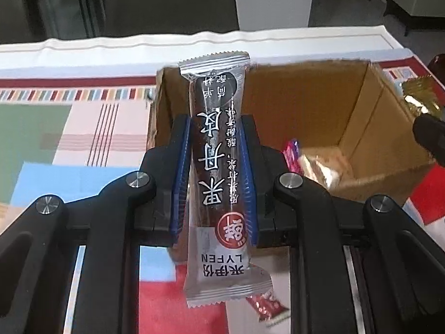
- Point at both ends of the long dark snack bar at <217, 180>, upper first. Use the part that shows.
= <215, 52> and <218, 306>
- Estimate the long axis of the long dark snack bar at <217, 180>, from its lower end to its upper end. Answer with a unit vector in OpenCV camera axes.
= [-0.02, -0.99, 0.16]
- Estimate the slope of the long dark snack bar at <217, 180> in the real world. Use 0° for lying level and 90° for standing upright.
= 25°.
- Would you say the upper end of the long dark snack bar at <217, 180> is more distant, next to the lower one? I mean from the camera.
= Yes.
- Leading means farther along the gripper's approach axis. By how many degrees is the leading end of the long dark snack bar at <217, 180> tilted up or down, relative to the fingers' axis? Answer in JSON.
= {"direction": "up", "degrees": 42}
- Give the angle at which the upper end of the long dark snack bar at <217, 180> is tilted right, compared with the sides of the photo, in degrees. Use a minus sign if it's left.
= -1
